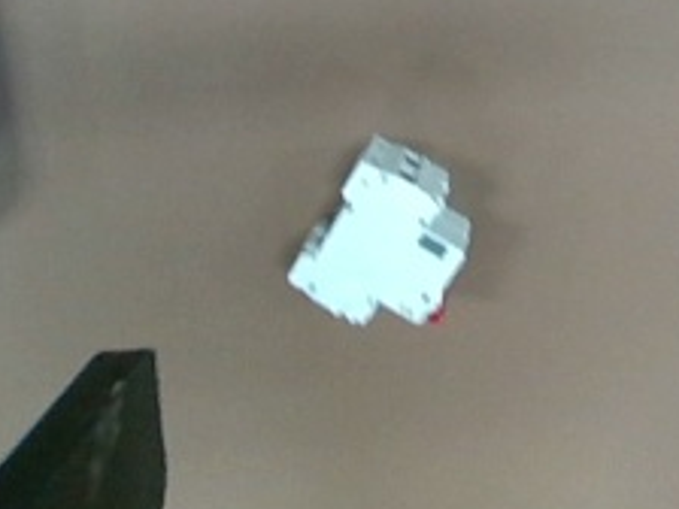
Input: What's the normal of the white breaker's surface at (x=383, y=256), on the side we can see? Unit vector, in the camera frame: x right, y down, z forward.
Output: [-0.19, 0.40, -0.90]
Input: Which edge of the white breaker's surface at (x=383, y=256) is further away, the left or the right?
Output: the left edge
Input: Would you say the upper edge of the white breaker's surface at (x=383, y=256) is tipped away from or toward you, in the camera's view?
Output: toward me
